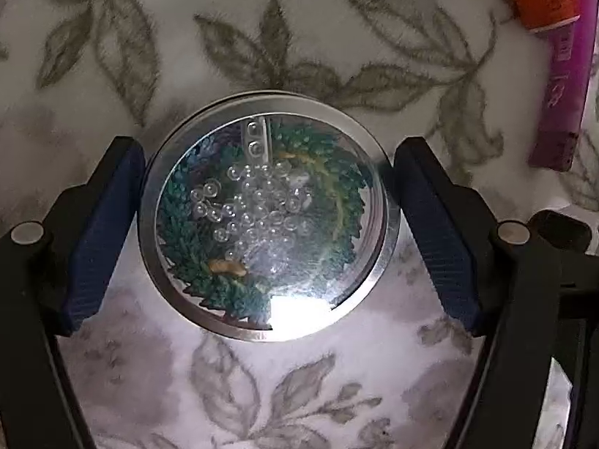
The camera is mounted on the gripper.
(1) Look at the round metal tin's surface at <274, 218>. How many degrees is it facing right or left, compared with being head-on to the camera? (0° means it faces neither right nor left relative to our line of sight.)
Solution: 9 deg right
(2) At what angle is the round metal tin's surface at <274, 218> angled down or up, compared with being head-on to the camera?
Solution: 13 deg down
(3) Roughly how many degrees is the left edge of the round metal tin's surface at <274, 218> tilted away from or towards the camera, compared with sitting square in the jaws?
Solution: 7 deg towards
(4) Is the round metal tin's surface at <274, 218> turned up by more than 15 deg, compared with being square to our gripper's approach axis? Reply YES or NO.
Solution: YES
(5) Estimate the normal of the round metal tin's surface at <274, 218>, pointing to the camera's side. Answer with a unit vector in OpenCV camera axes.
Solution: x=0.20, y=0.23, z=-0.95
